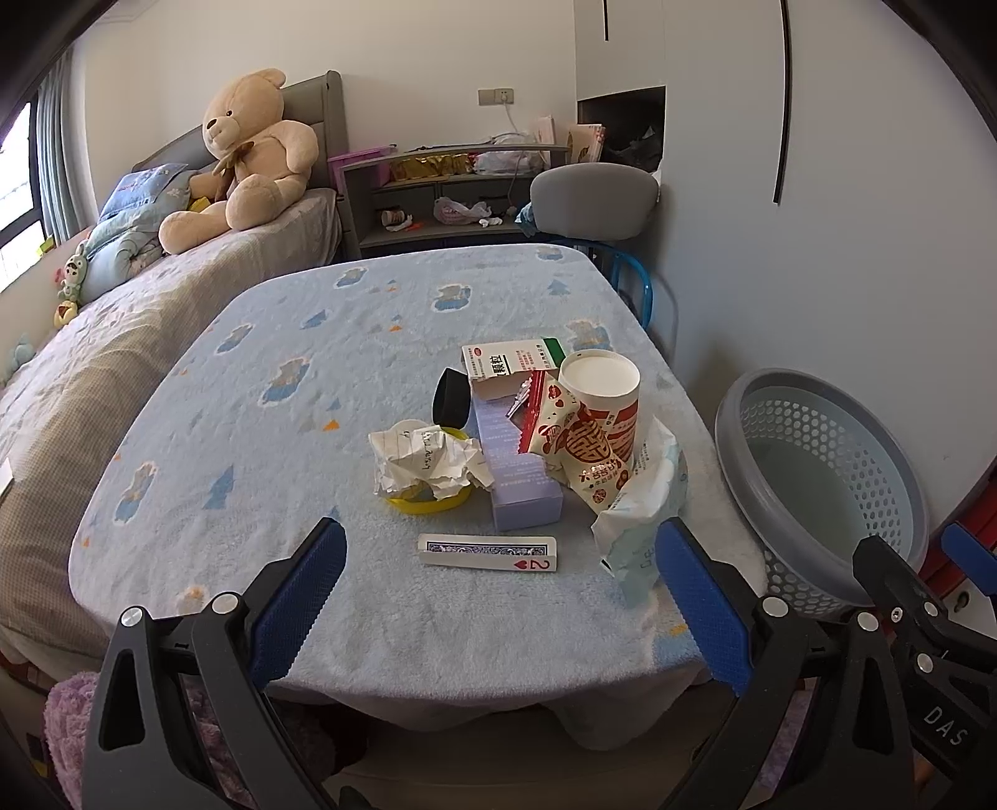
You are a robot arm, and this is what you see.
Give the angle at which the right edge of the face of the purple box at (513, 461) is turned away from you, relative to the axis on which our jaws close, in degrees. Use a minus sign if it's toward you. -3
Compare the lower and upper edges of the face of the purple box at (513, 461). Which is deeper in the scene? the upper edge
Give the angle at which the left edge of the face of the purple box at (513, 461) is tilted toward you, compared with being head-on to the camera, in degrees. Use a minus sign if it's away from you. -1
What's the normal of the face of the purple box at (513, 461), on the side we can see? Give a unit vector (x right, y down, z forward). (-0.04, -0.76, -0.65)
